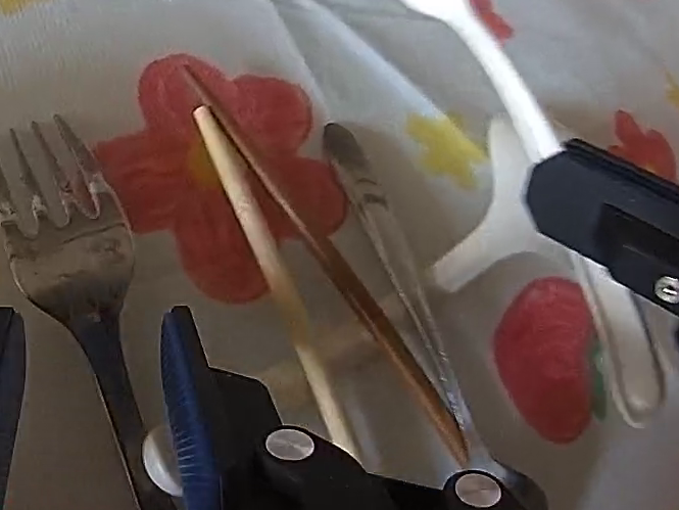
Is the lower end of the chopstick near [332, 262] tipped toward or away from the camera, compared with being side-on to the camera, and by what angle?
away from the camera by 2°
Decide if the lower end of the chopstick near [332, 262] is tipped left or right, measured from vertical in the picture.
right
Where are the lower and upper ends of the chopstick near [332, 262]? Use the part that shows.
[471, 462] and [180, 69]
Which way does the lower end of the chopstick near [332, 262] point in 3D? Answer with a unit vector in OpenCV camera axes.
[0.61, 0.79, 0.02]
